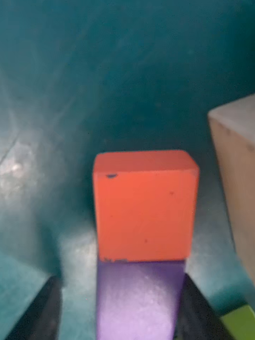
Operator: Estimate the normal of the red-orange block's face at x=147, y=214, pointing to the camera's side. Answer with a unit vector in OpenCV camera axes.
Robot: (0.00, 0.41, -0.91)
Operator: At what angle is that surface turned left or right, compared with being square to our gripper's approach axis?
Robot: left by 2 degrees
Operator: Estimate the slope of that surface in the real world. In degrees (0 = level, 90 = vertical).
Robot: 3 degrees
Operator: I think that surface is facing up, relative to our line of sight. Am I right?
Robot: no
